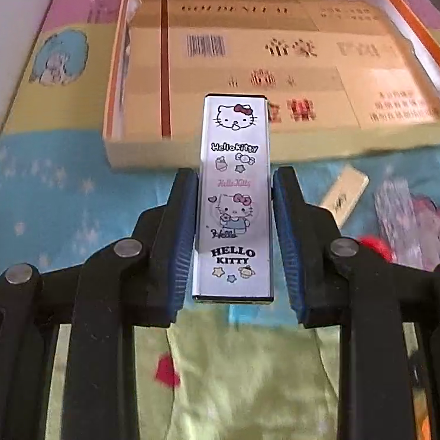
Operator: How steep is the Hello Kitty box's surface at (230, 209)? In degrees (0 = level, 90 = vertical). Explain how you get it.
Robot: Normal (right, down, forward): [0.05, -0.27, -0.96]
Up: [0.08, -0.41, -0.91]
Result: 9 degrees.
